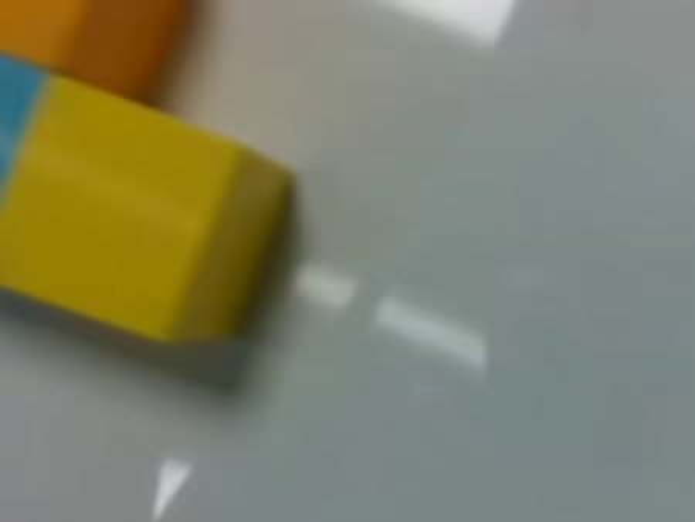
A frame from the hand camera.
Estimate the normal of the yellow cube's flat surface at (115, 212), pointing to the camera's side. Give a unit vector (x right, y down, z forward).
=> [0.01, -0.06, -1.00]
